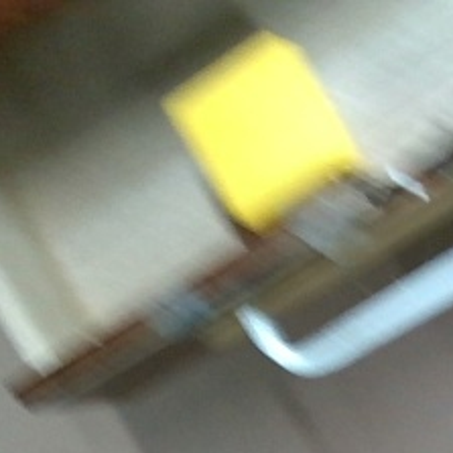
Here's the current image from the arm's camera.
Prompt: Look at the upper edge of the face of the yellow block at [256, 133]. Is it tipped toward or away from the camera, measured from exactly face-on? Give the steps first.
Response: Normal (right, down, forward): x=-0.33, y=-0.19, z=-0.93
Result: away from the camera

